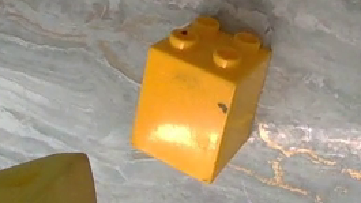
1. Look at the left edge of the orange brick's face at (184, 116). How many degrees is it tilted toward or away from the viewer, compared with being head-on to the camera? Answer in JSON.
{"direction": "away", "degrees": 32}
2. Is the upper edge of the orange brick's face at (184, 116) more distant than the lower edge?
Nope.
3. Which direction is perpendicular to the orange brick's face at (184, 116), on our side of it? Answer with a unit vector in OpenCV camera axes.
x=-0.50, y=0.36, z=-0.79
